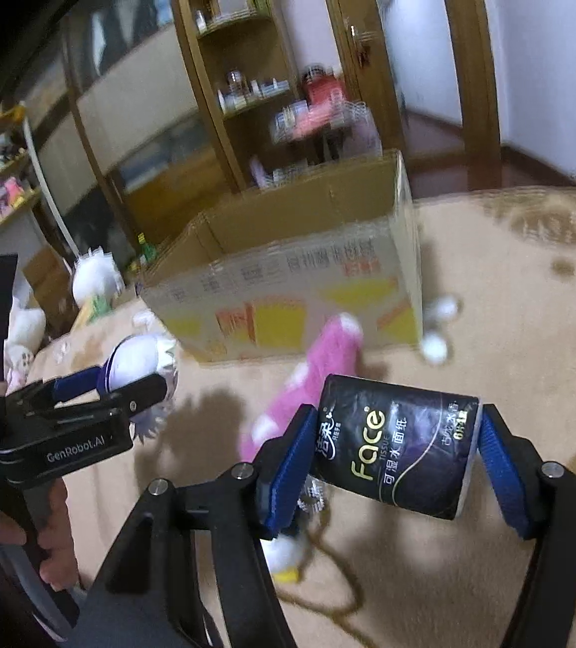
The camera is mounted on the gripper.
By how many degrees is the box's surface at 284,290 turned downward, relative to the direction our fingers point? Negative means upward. 35
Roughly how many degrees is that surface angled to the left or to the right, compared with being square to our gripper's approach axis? 1 degree to the left
